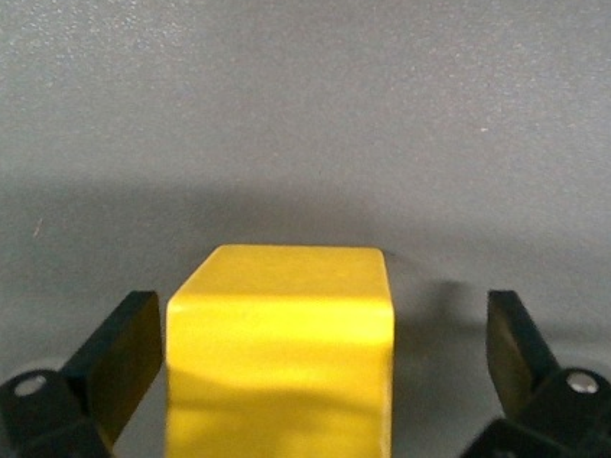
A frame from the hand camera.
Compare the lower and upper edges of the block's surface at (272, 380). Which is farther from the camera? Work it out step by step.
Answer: Normal (right, down, forward): x=-0.05, y=0.19, z=-0.98
Result: lower
